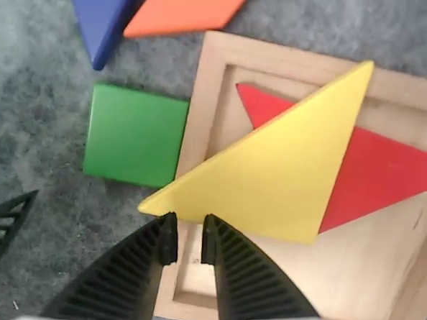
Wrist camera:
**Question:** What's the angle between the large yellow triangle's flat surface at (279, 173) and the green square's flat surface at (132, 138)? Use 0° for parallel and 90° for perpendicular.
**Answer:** 4 degrees

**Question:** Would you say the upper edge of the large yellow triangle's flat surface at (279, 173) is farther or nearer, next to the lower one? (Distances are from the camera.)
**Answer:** nearer

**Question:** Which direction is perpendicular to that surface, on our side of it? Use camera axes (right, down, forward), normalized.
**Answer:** [0.00, 0.30, -0.95]

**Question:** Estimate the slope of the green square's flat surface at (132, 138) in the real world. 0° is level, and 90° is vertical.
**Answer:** 2 degrees

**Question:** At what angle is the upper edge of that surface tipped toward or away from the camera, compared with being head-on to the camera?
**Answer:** toward by 10 degrees

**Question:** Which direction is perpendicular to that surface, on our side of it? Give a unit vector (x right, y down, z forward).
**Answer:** [0.03, 0.24, -0.97]

